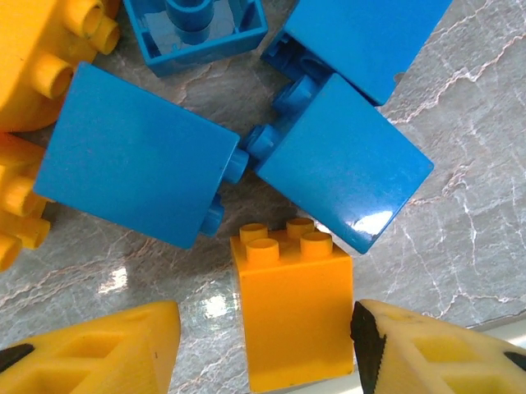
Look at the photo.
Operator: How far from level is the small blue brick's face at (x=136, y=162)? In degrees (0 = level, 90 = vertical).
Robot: 1 degree
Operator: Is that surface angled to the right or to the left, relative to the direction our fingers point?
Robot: right
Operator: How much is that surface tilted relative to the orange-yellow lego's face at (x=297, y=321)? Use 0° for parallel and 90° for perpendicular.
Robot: 3 degrees
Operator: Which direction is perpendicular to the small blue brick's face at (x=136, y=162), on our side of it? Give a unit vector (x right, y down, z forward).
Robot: (0.17, 0.21, -0.96)
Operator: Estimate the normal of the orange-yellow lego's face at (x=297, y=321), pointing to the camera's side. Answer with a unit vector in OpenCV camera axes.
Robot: (0.14, 0.18, -0.97)
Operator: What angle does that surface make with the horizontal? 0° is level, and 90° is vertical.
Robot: 2 degrees
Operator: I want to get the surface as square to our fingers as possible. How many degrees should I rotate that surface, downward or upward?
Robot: turn it down by 15 degrees
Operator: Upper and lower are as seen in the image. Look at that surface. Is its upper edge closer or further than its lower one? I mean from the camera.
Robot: closer
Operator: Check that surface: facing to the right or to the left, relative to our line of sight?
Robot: right
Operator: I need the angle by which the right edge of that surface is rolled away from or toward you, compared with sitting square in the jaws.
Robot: away by 9 degrees
